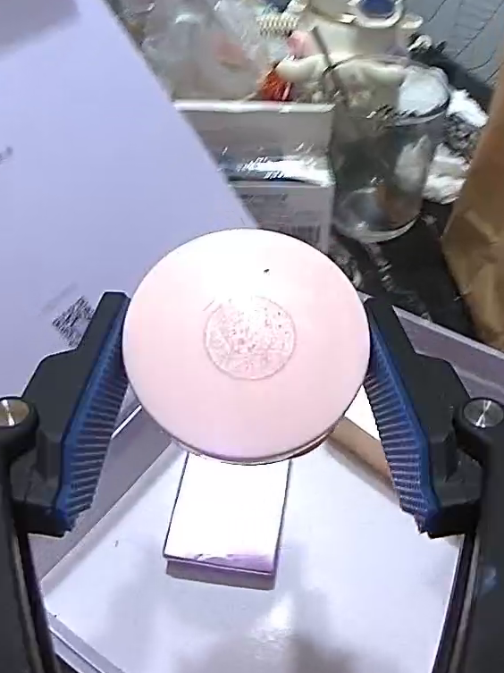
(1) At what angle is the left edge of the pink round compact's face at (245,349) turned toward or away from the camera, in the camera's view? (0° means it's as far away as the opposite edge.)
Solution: 2 degrees toward
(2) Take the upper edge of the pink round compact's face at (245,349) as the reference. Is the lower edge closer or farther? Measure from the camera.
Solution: closer
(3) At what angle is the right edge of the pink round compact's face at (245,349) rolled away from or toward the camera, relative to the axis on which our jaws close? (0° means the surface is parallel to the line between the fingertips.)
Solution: 1 degree away
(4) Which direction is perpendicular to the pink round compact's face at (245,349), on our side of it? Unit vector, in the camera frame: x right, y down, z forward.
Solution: x=0.04, y=-0.31, z=-0.95
